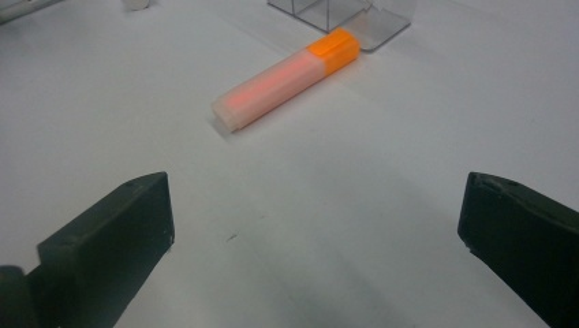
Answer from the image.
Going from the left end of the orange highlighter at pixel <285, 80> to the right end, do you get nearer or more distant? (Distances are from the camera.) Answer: more distant
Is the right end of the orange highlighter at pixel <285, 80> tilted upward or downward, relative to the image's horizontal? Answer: up
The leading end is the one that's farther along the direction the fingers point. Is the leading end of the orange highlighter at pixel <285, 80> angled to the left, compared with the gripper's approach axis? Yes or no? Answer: no
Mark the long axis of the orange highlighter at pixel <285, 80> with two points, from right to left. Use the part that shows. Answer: <355, 37> and <219, 121>
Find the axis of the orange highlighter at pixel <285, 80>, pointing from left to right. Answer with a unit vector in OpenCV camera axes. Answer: (0.79, -0.56, 0.25)
